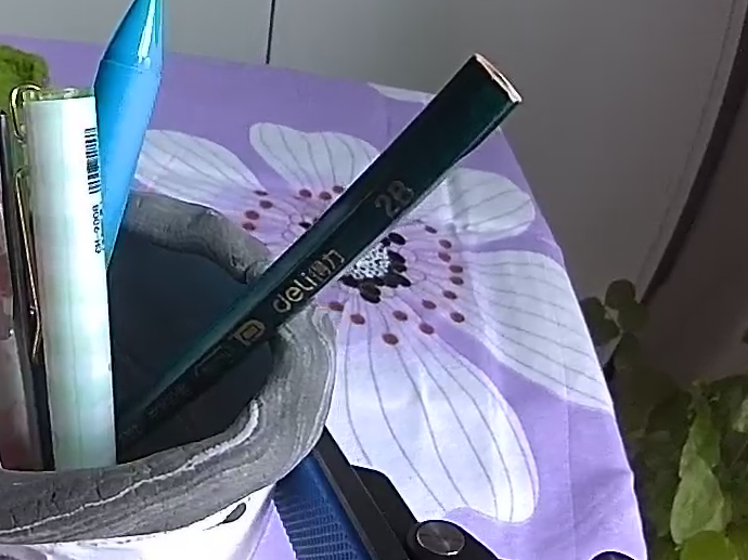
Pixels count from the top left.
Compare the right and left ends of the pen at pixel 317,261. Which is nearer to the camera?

Right

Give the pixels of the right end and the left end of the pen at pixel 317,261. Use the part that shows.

501,73 and 118,436

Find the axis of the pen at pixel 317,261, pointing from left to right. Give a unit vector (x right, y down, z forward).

x=0.69, y=-0.58, z=-0.43

